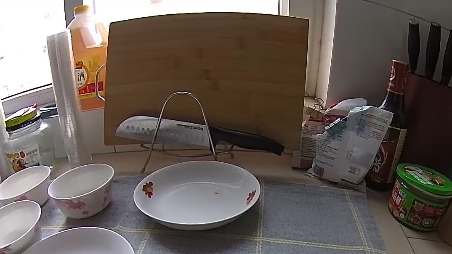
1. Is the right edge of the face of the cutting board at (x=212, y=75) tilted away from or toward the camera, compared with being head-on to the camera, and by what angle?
Toward by 8°
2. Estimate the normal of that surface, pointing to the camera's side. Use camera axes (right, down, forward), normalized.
x=-0.09, y=-0.02, z=-1.00
